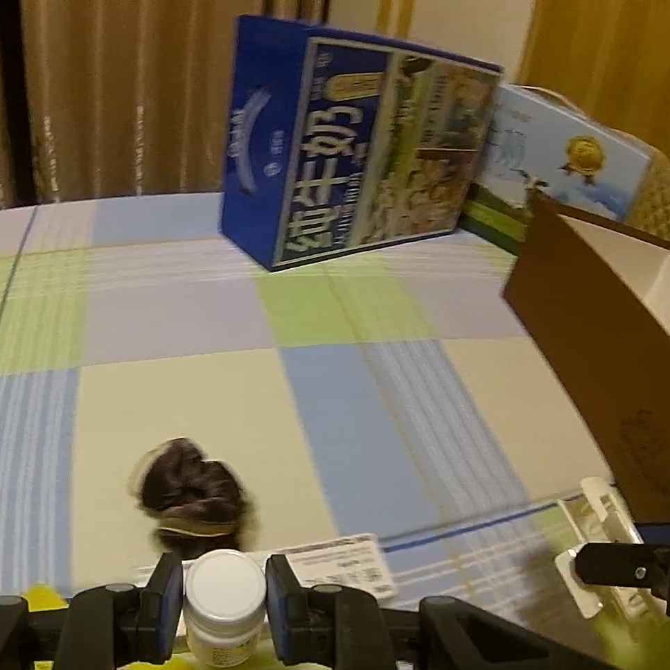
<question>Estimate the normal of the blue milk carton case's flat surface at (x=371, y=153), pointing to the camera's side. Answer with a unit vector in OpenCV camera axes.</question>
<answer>[0.62, 0.59, -0.52]</answer>
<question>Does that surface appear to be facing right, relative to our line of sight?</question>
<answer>Yes.</answer>
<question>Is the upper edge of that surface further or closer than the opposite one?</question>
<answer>Closer.</answer>
